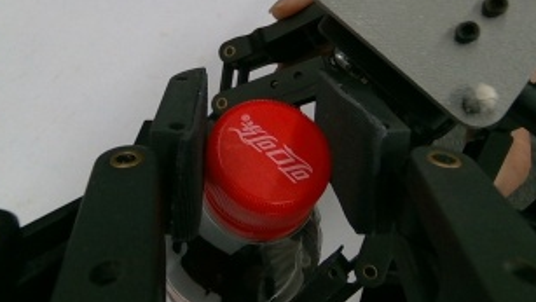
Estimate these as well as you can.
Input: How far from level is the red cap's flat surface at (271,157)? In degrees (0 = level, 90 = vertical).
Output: 3°
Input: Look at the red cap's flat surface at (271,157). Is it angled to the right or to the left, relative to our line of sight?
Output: to the right
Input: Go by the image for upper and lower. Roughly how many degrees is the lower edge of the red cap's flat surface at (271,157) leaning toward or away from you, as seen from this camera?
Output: 28° toward me
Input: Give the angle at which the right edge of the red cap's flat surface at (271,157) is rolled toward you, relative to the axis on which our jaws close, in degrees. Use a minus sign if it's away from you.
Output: -8
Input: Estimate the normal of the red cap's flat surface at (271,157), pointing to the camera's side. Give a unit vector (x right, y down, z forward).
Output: x=0.21, y=-0.47, z=-0.86
